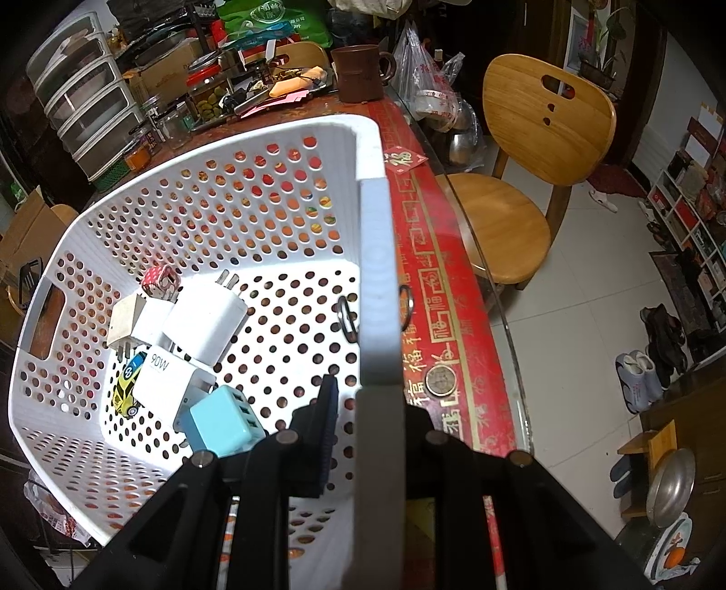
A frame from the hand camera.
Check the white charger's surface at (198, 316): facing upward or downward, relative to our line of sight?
up
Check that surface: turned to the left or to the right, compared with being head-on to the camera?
left
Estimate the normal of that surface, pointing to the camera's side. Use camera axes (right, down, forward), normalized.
x=-0.09, y=-0.46, z=-0.88
